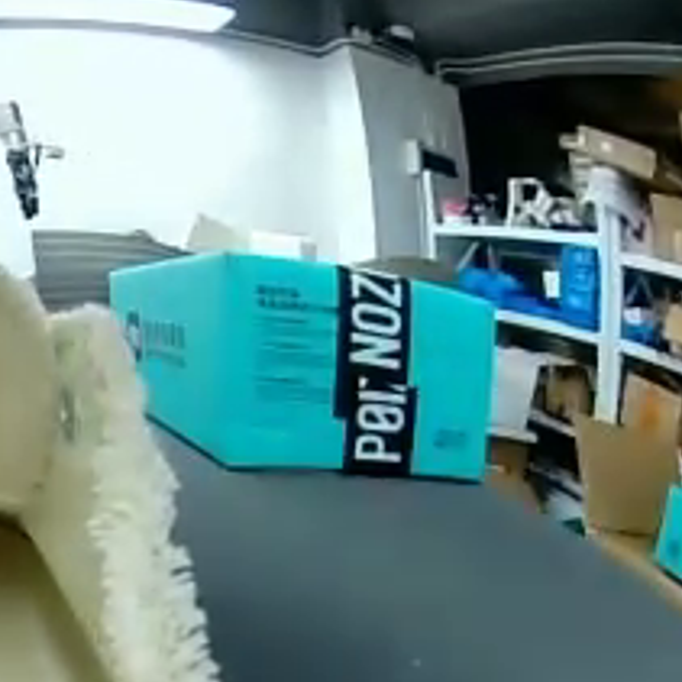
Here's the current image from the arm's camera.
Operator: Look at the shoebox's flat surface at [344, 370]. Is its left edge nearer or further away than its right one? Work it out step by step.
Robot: Normal (right, down, forward): [0.50, 0.08, -0.86]
Result: Nearer.
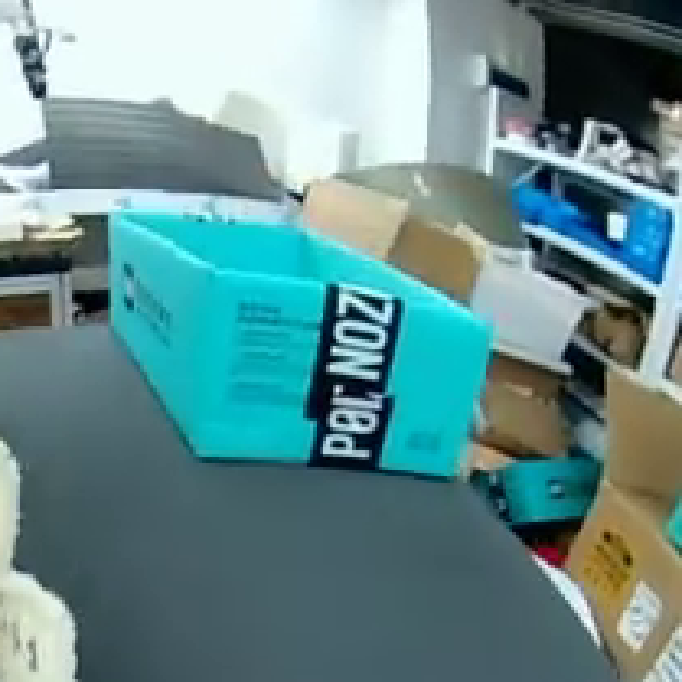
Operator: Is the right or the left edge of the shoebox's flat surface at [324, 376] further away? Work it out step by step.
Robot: Normal (right, down, forward): [0.42, 0.33, -0.85]
Result: The right edge.
